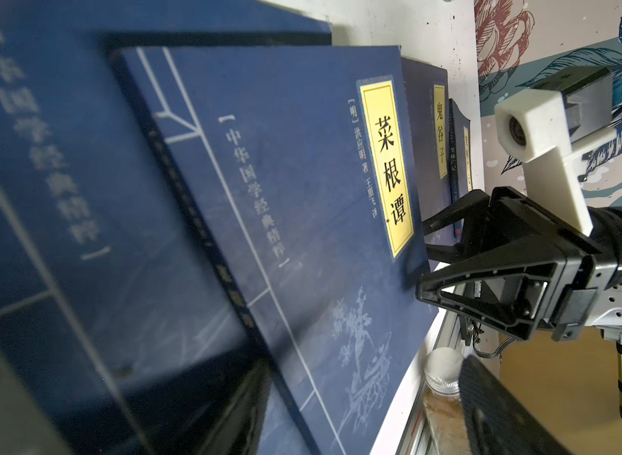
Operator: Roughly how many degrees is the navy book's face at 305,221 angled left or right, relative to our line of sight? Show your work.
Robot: Normal (right, down, forward): x=0.67, y=0.05, z=-0.74
Result: Right by 41°.
